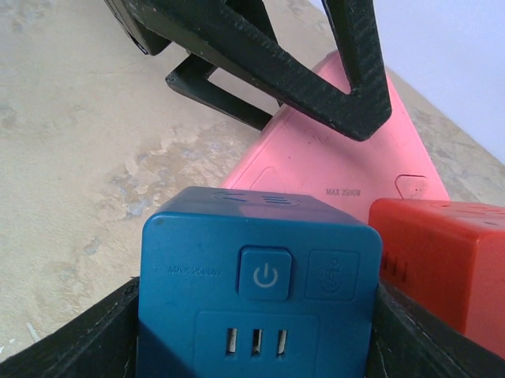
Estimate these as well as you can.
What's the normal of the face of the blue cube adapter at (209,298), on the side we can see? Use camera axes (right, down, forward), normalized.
x=0.08, y=0.08, z=-0.99

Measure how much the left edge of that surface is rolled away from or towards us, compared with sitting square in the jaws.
towards by 5 degrees

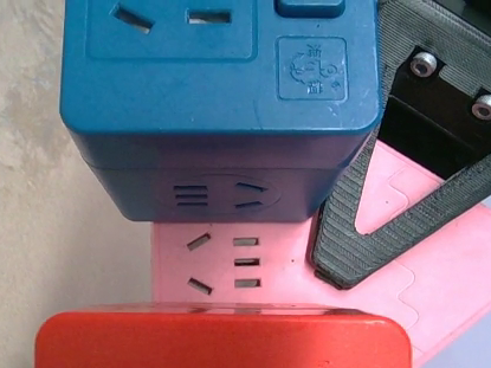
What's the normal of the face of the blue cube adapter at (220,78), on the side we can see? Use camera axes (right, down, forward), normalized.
x=0.05, y=-0.29, z=-0.96

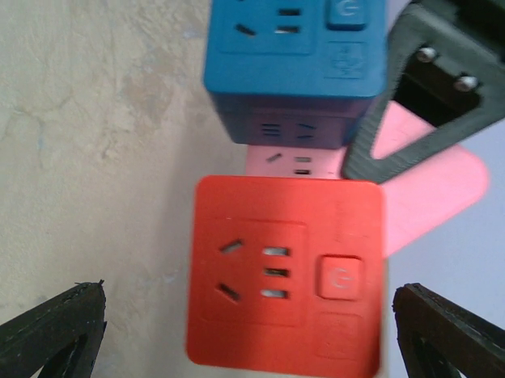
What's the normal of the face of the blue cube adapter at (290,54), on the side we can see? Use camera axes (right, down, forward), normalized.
x=-0.11, y=-0.07, z=-0.99

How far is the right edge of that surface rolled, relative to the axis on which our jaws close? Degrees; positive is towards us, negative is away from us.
7

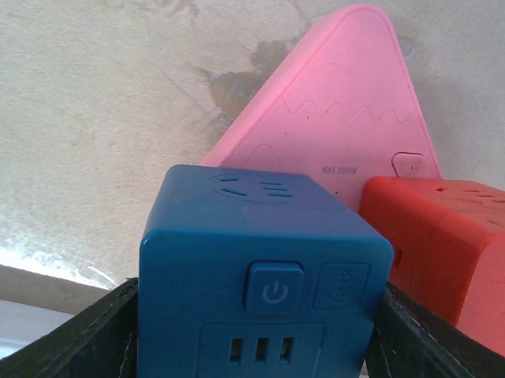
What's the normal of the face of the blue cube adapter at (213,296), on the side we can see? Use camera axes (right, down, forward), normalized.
x=0.16, y=0.23, z=-0.96

